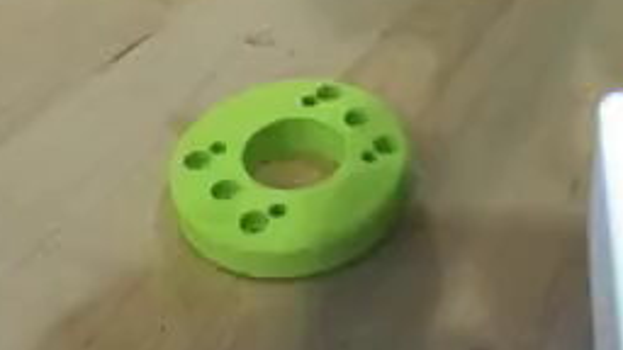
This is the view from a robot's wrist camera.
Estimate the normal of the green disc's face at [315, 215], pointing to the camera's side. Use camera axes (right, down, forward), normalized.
(-0.06, -0.67, -0.74)
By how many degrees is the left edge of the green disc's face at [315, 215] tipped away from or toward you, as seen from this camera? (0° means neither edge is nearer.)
Away by 4°.
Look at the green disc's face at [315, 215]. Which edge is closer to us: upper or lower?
Lower.
